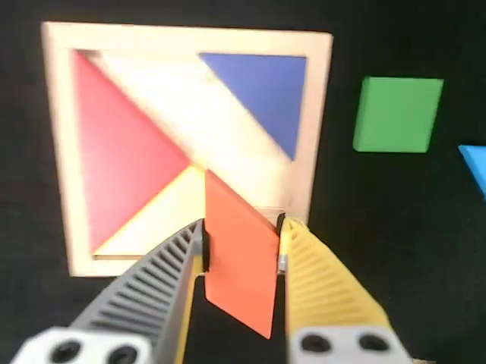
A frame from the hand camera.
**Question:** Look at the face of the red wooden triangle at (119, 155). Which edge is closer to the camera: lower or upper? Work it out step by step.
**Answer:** Normal (right, down, forward): (0.07, 0.33, -0.94)
Result: upper

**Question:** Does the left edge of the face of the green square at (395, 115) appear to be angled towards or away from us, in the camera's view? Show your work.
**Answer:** Normal (right, down, forward): (0.08, 0.33, -0.94)
Result: towards

